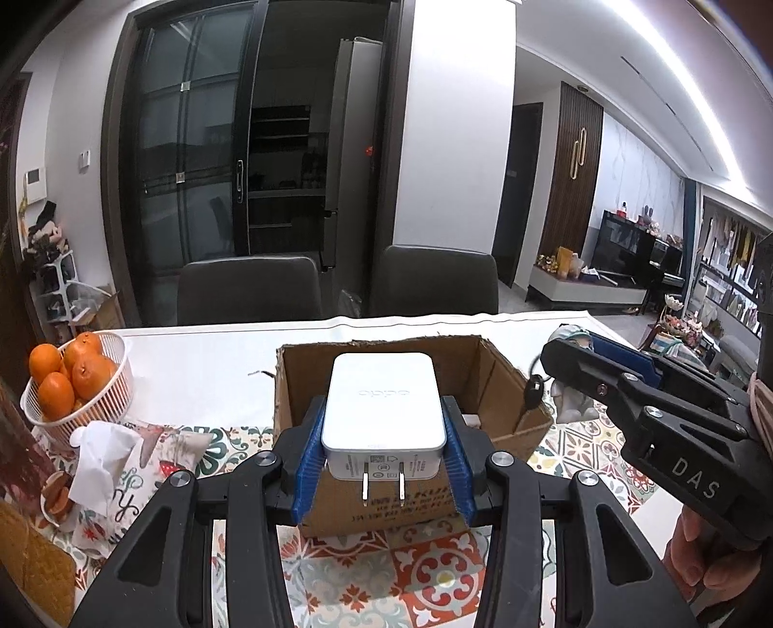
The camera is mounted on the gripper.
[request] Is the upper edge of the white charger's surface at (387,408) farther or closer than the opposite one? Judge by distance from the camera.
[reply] farther
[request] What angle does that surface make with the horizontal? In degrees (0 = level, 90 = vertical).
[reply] 8 degrees
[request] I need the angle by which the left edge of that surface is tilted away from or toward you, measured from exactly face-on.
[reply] toward me by 2 degrees
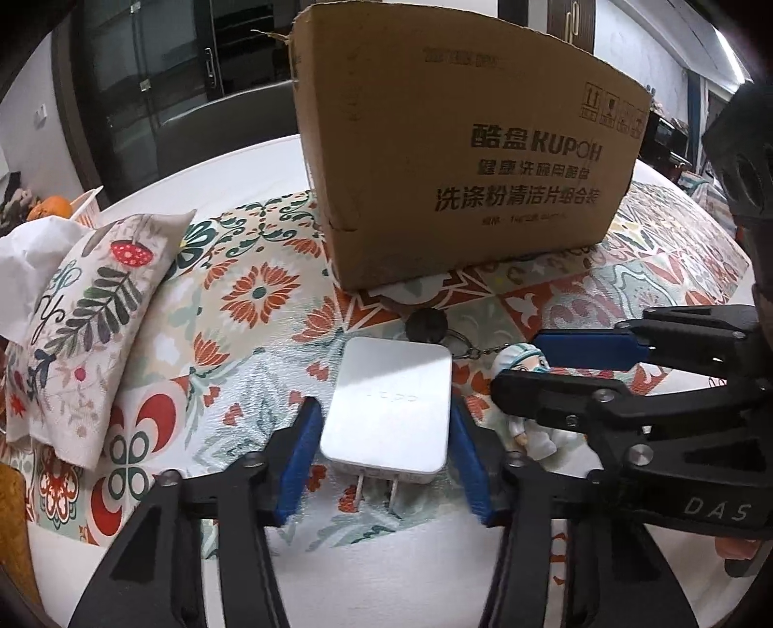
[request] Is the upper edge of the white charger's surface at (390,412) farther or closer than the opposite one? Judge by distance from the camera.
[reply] farther
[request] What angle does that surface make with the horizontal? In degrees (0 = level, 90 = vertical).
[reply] 1 degree
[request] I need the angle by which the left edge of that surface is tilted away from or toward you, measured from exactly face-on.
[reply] 0 degrees
